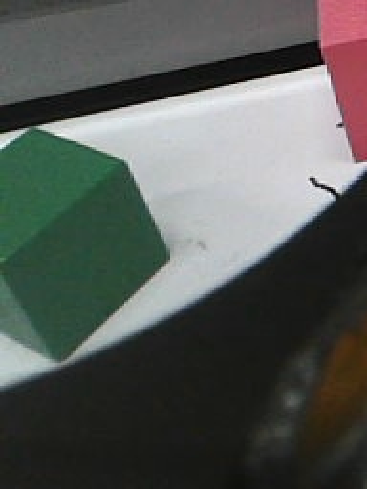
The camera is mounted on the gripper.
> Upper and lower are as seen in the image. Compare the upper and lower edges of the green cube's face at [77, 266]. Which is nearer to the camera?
upper
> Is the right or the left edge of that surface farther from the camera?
right
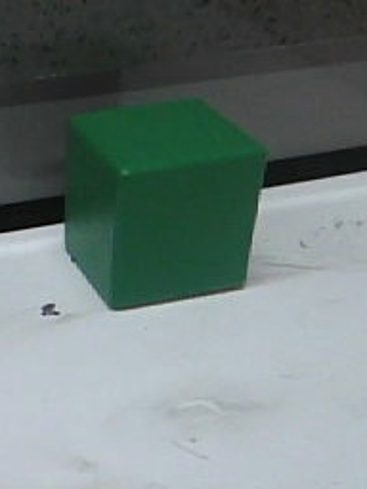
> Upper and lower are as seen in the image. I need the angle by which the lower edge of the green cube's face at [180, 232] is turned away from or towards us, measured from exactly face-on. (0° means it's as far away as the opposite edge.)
away by 28 degrees
